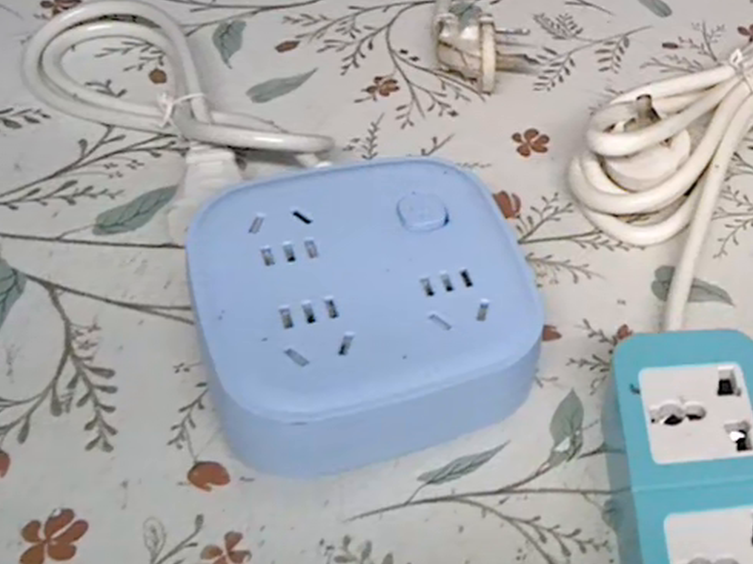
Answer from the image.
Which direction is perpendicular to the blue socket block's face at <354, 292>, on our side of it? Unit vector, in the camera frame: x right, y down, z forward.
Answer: x=0.02, y=-0.68, z=-0.73
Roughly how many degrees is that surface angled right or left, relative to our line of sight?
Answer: 0 deg.
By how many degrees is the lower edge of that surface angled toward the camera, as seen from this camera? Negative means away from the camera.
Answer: 42
